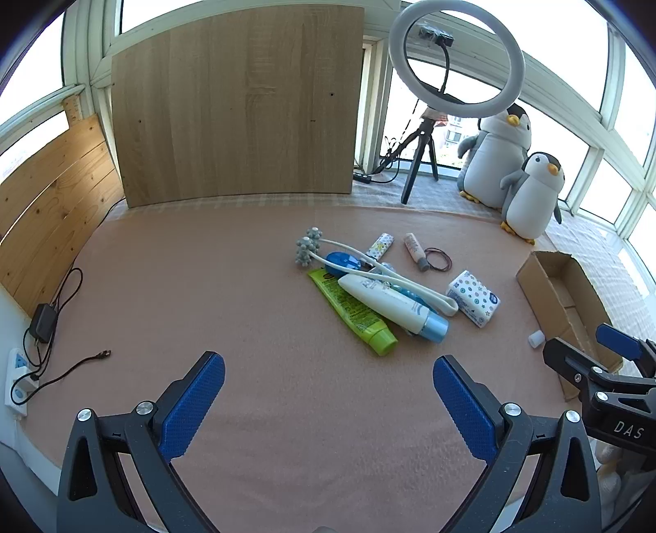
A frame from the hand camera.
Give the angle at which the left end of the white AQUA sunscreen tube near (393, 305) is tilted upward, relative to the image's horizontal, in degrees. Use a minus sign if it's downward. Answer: 30
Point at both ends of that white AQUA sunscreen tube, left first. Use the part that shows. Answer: (341, 275) and (445, 334)
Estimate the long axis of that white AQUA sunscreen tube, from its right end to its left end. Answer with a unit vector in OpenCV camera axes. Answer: (-0.81, -0.45, 0.37)
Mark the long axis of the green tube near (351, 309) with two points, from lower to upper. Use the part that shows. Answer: (390, 350) and (312, 269)
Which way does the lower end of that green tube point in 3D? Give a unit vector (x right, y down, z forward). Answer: (0.56, 0.53, -0.64)
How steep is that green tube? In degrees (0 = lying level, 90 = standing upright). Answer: 7°.
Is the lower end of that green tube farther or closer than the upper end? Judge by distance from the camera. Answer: Closer.
